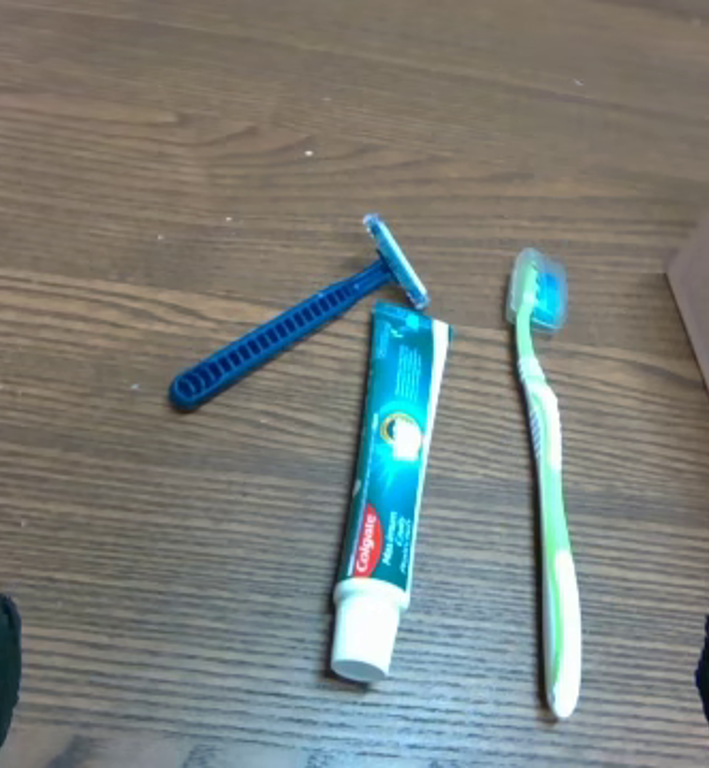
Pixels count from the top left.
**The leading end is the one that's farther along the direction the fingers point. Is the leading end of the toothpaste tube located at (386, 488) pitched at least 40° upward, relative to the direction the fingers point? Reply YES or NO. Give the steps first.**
Ends: upper (411, 307); lower (360, 681)
Axis, lower to upper (right, down, forward): [0.14, -0.74, 0.66]
Fingers: [0.02, -0.43, 0.90]
Result: NO

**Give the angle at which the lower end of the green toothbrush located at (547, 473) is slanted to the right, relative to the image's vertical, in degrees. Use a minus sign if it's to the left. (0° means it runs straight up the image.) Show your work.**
Ends: lower (572, 718); upper (524, 248)
Result: 6

